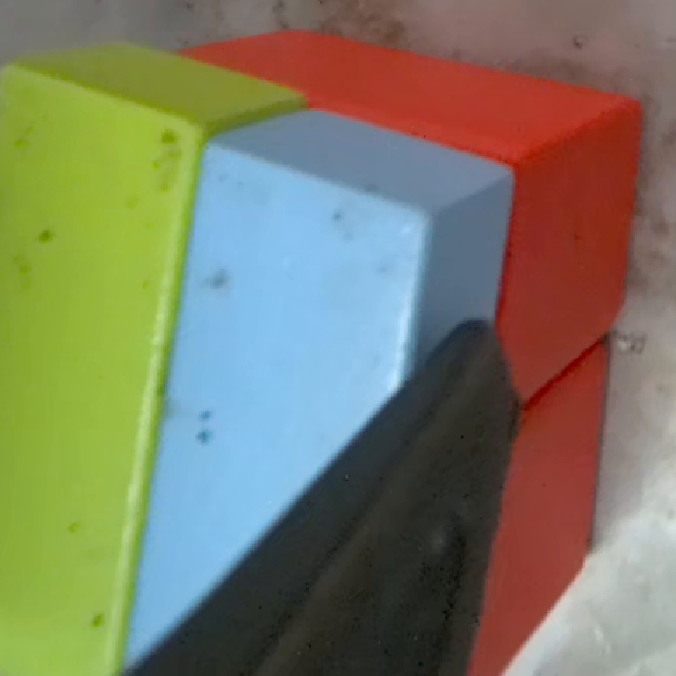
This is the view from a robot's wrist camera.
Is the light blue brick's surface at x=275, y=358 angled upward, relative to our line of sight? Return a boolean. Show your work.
Normal (right, down, forward): (-0.65, 0.32, -0.69)
Result: False
